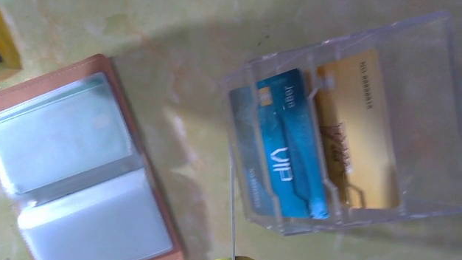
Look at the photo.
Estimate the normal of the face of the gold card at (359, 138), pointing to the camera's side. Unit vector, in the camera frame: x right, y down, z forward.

[-0.65, 0.12, -0.75]

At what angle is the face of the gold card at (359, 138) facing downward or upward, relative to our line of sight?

8 degrees down

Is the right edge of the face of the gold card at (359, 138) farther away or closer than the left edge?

Closer

